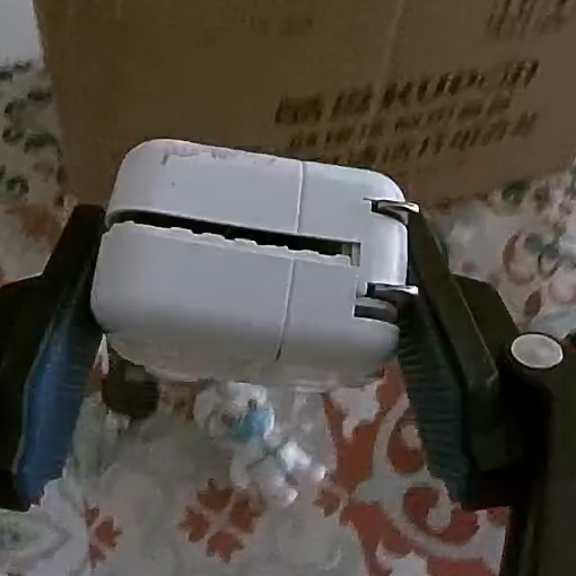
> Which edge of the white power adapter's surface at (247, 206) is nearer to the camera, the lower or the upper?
lower
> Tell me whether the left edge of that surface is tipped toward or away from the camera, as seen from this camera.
toward
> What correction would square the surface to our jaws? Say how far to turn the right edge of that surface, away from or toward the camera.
turn it 6 degrees toward the camera
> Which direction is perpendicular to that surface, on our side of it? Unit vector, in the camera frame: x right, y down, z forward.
x=0.18, y=-0.25, z=-0.95
